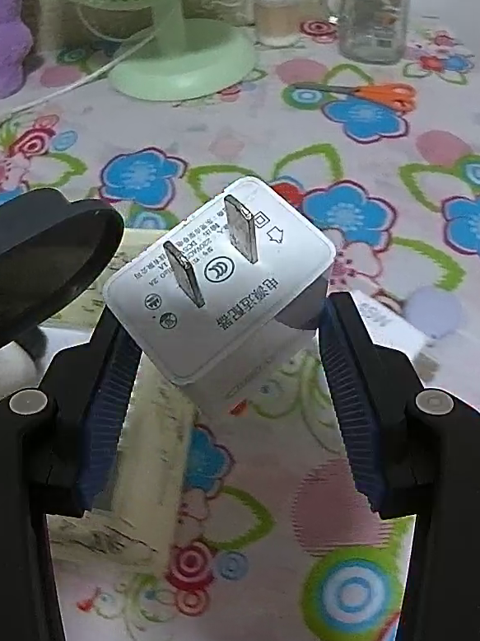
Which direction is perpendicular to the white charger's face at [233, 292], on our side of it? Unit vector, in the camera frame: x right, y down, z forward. x=-0.04, y=-0.34, z=-0.94
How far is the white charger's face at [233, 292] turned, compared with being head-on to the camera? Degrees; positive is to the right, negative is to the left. -3
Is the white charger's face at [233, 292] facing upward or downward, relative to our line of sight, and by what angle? up by 23°
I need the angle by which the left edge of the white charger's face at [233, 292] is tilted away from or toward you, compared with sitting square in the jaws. away by 4°
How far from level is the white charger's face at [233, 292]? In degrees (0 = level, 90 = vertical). 13°
